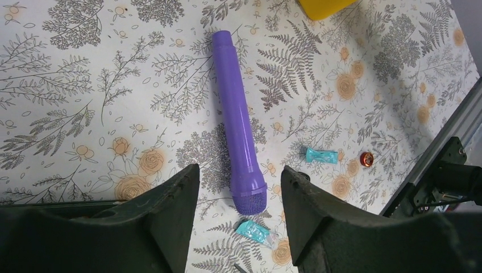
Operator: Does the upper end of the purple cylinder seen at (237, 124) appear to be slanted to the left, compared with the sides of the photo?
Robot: Yes
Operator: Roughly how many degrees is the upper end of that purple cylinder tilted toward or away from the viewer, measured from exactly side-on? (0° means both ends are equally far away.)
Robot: 3° away
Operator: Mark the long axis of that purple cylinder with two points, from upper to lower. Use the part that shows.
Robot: (221, 30) and (253, 214)
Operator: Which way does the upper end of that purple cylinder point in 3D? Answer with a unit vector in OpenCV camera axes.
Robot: (-0.17, -0.99, -0.01)
